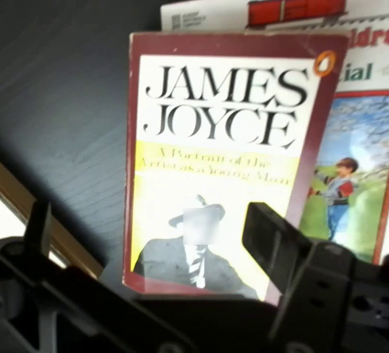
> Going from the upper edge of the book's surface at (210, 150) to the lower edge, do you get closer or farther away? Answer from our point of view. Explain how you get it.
Normal (right, down, forward): [-0.12, 0.39, -0.91]
Result: Farther away.
